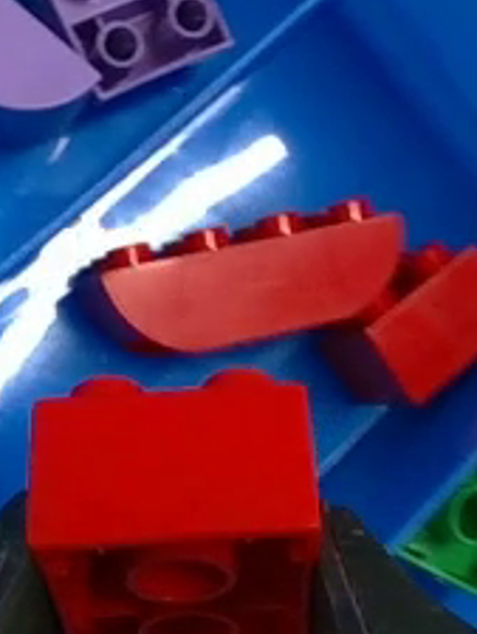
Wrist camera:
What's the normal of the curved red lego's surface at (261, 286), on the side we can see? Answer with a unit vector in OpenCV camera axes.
x=0.31, y=-0.04, z=-0.95
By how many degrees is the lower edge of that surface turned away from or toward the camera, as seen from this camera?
toward by 4°
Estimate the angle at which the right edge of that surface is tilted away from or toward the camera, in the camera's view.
away by 19°
